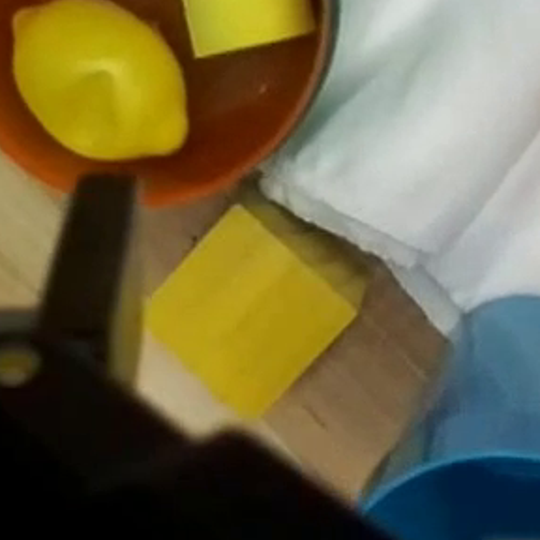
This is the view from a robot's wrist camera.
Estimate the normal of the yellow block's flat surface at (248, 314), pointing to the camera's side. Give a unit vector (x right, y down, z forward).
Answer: [-0.15, 0.18, -0.97]
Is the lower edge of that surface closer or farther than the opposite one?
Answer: Farther.
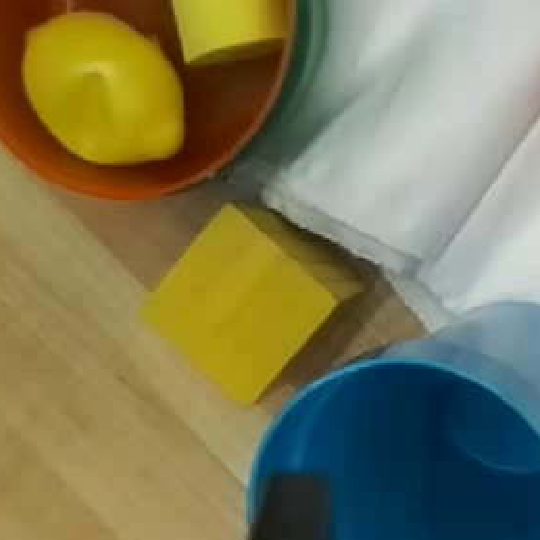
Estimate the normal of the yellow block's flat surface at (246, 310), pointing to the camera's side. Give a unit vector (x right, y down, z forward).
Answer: [-0.30, 0.08, -0.95]
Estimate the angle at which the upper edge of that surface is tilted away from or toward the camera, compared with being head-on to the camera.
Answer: Toward the camera by 7 deg.
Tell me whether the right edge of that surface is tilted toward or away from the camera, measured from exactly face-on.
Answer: Toward the camera.
